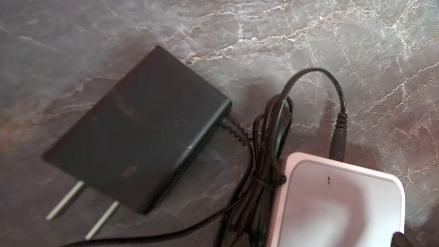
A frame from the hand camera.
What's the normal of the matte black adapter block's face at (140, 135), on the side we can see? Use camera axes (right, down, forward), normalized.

x=-0.01, y=-0.16, z=-0.99

